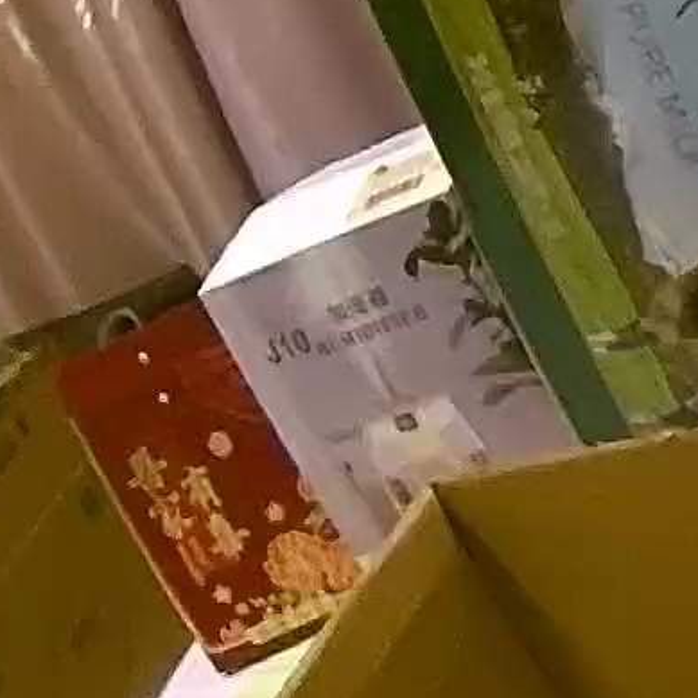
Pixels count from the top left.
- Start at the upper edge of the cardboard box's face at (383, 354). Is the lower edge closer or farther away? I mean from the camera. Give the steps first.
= Normal (right, down, forward): x=-0.41, y=0.49, z=-0.77
Result: farther away
